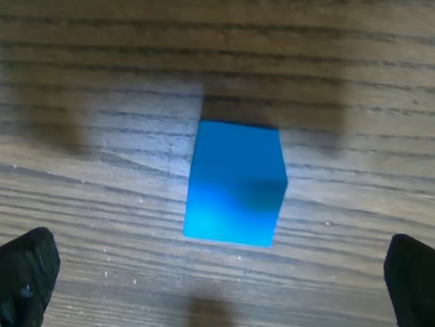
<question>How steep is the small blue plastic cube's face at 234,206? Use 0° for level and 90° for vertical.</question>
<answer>3°</answer>
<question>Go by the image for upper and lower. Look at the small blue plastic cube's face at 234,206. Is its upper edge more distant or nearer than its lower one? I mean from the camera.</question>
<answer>Nearer</answer>
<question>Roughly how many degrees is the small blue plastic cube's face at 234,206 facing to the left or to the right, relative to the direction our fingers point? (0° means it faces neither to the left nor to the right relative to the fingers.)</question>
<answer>1° to the left</answer>
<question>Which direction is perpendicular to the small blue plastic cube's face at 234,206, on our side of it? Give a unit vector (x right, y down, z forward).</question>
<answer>(-0.03, 0.51, -0.86)</answer>
